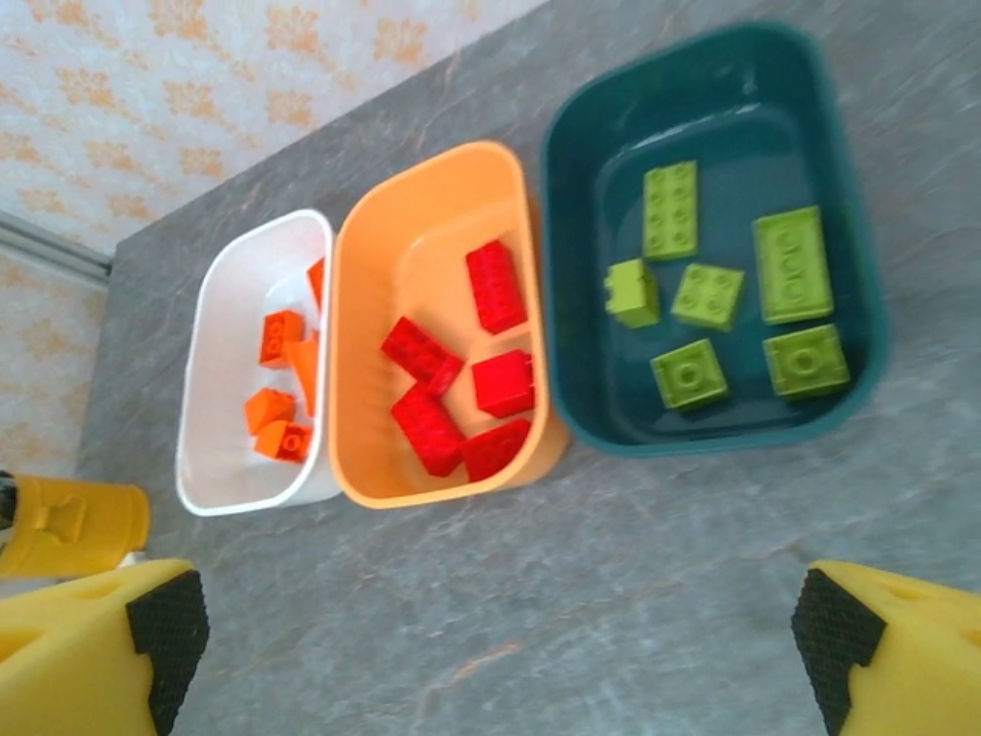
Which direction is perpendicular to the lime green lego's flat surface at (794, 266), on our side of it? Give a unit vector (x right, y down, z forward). (-0.54, -0.26, -0.80)
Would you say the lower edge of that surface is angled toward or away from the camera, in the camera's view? Toward.
